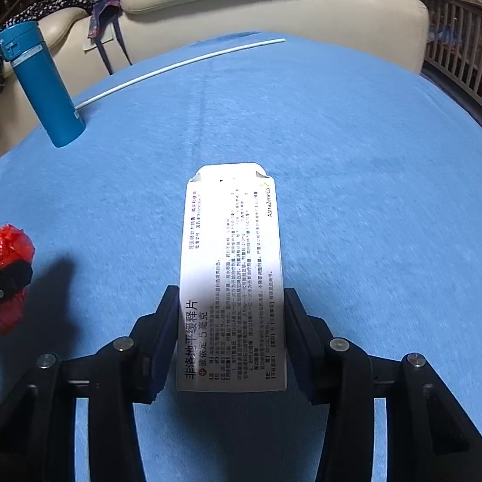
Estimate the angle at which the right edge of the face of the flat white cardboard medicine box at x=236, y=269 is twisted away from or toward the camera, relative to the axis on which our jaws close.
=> 5 deg toward
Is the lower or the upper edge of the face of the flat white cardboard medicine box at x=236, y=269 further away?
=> Upper
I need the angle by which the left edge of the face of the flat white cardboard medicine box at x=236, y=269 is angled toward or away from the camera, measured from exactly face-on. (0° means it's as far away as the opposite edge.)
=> 3 deg away
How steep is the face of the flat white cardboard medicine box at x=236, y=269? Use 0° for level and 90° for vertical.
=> 13 deg
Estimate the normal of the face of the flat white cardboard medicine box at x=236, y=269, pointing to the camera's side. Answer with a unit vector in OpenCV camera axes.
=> x=-0.03, y=-0.37, z=-0.93
